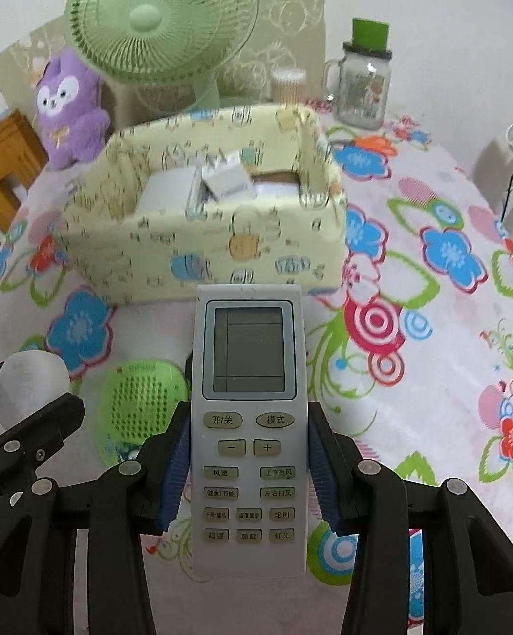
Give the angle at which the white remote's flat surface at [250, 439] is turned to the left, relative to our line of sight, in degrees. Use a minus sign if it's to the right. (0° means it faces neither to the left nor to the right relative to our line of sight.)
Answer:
0
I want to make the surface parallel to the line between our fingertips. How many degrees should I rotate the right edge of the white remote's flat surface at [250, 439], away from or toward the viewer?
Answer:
turn it away from the viewer by 1°
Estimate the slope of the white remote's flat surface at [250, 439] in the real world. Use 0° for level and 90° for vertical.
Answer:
8°
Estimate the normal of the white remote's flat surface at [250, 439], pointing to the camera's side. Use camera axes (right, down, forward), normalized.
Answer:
(0.01, -0.37, -0.93)
